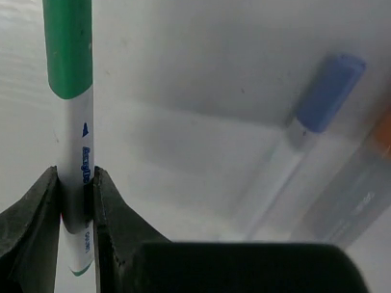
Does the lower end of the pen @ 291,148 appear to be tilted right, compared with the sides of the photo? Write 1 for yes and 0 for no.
0
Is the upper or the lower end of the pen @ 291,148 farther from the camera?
lower
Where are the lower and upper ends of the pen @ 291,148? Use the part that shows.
236,232 and 352,55
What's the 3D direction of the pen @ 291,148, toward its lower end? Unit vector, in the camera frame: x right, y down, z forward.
(-0.31, 0.73, 0.61)
